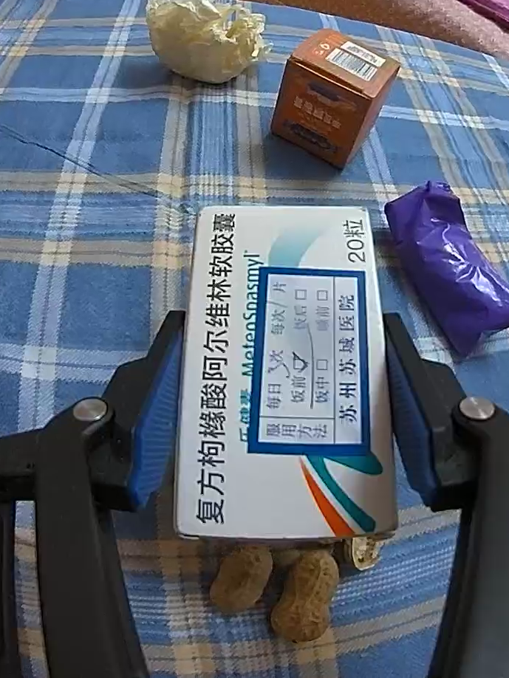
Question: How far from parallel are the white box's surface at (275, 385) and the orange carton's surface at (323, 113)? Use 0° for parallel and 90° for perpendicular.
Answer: 83 degrees.

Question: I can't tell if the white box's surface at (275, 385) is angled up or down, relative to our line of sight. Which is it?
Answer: Up.

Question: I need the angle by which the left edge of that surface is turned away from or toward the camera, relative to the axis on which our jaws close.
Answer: 1 degree toward.

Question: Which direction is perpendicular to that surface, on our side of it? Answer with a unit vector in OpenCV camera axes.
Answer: x=-0.03, y=-0.31, z=-0.95

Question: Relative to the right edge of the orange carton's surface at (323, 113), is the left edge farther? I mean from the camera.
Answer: Yes.

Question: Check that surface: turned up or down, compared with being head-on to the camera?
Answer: Down.

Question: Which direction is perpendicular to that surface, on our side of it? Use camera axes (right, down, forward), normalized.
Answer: x=-0.51, y=0.77, z=-0.38

